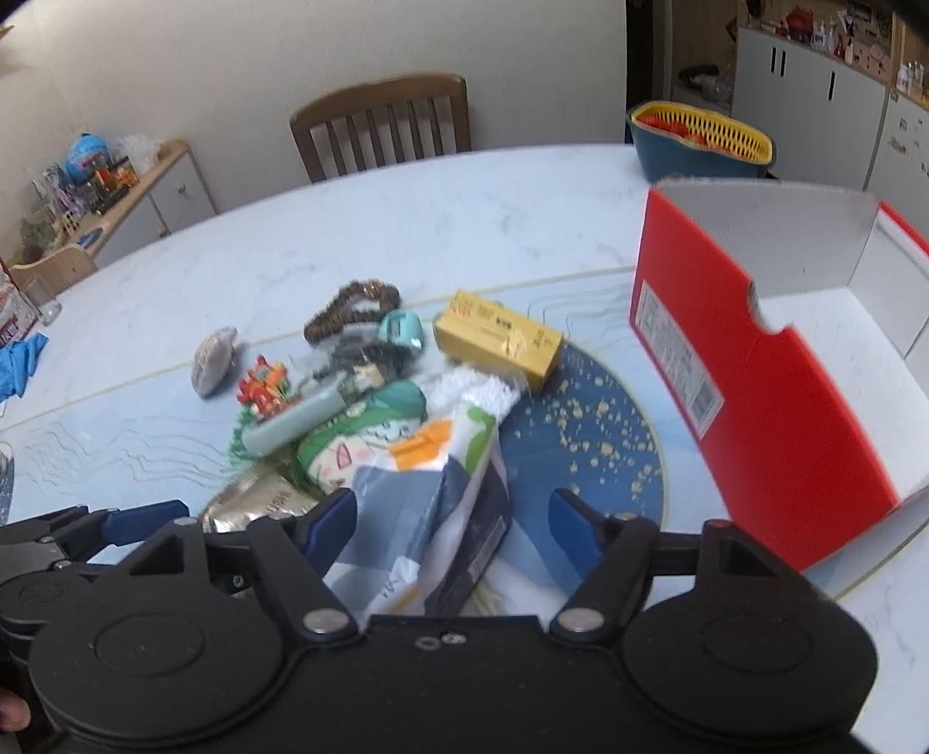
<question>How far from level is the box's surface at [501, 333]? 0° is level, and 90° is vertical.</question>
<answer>17°</answer>
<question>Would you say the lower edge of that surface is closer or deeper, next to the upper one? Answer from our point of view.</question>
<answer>Closer</answer>
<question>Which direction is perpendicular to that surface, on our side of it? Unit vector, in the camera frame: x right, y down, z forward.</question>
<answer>[-0.04, -0.40, -0.92]</answer>
